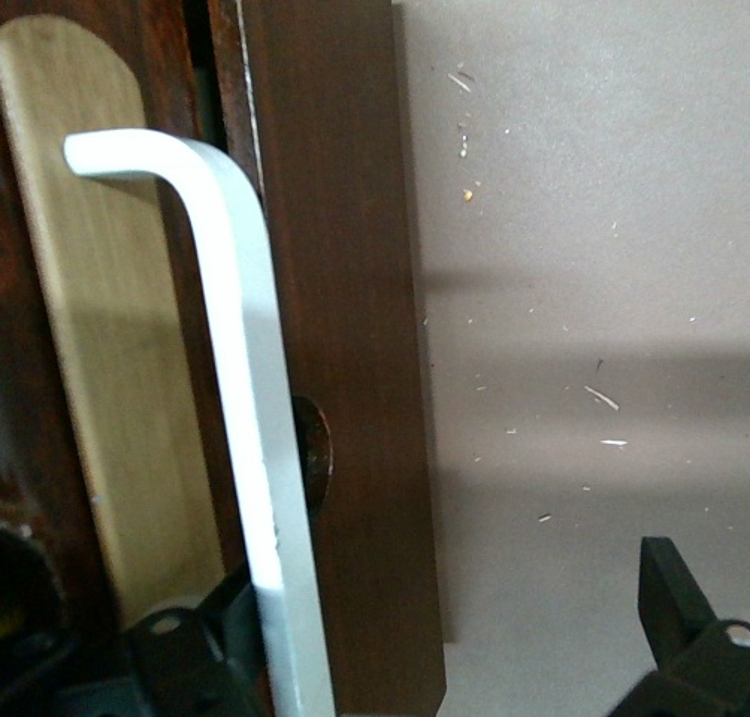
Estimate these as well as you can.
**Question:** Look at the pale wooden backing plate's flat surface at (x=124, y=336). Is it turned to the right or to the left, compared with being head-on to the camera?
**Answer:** right

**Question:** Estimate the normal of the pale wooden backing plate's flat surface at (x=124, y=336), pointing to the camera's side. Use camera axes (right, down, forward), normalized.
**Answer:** [0.90, -0.02, -0.44]

